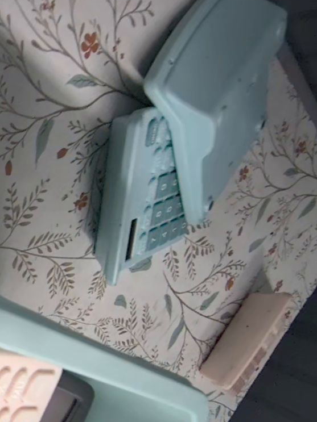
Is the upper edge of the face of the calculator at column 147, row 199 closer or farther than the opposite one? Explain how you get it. Normal (right, down, forward): [0.89, 0.21, -0.41]
Result: Closer.
